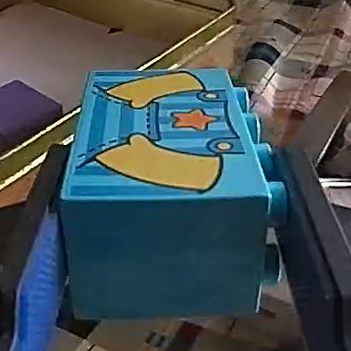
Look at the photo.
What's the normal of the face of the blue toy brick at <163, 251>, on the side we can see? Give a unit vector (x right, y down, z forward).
x=0.02, y=0.53, z=-0.85

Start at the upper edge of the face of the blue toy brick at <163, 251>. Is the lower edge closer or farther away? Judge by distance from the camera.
farther away

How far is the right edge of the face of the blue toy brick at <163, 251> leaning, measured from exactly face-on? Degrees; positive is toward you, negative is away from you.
0

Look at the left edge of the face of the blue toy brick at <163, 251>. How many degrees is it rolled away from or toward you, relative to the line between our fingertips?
1 degree toward

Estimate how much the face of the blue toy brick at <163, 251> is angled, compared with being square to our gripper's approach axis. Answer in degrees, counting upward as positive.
-1

